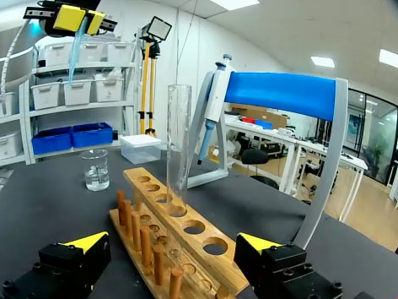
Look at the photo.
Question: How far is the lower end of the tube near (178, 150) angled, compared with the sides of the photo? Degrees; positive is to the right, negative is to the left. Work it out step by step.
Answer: Ends: lower (176, 216); upper (179, 84)
Result: -2

